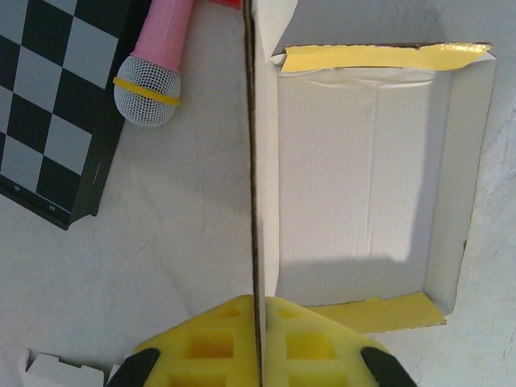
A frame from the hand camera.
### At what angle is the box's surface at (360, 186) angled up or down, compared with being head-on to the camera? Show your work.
Normal (right, down, forward): [-0.03, 0.27, -0.96]
Result: Down by 15°

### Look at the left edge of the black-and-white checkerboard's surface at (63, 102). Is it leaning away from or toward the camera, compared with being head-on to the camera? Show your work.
Normal (right, down, forward): [-0.20, 0.27, -0.94]
Result: Away

